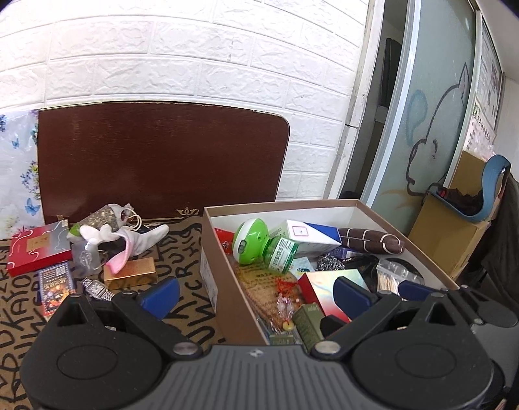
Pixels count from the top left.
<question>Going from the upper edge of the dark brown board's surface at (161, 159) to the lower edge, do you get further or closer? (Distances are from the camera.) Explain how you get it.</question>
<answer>Normal (right, down, forward): (0.41, 0.45, -0.79)
Result: Further</answer>
